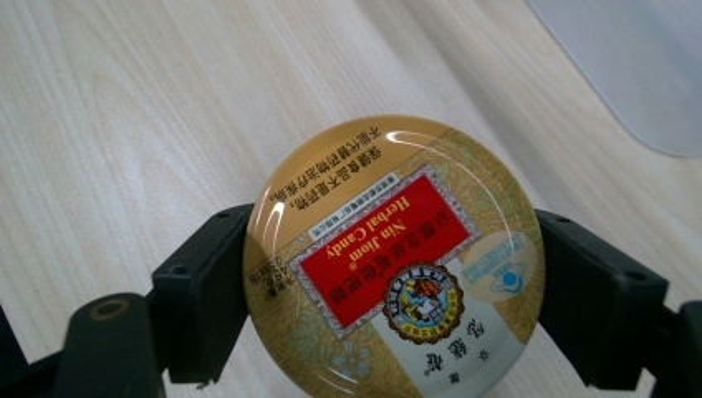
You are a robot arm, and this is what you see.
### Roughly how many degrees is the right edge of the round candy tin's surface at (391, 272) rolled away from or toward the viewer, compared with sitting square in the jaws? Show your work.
Normal (right, down, forward): x=0.00, y=-0.14, z=-0.99
Line between the fingertips: x=1.00, y=0.01, z=0.01
Result: 0°

